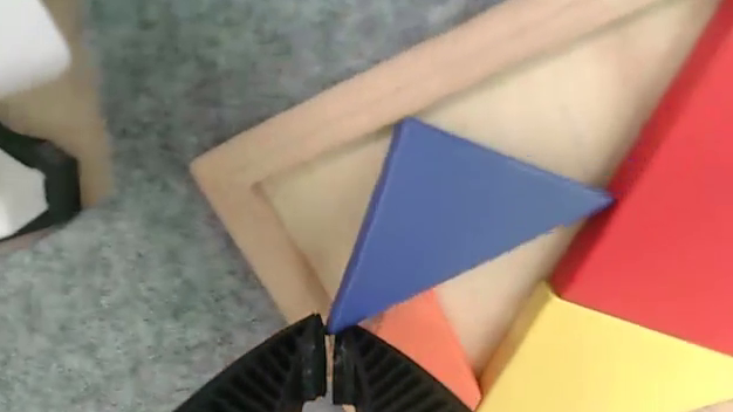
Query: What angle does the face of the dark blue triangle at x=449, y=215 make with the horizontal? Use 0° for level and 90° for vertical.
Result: 5 deg.
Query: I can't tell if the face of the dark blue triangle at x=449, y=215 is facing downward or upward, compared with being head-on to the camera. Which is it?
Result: Down.
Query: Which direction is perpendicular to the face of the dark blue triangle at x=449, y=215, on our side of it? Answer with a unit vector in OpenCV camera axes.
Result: x=0.00, y=0.30, z=-0.95
